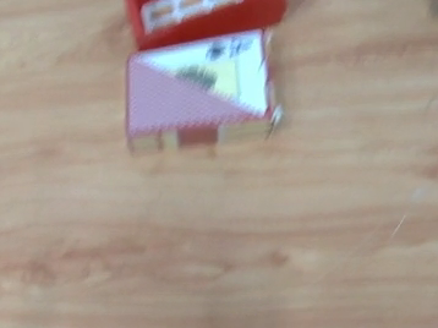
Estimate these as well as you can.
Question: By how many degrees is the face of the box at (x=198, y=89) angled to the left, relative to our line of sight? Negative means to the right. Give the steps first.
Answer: Normal (right, down, forward): [-0.05, -0.48, -0.88]
Result: 7

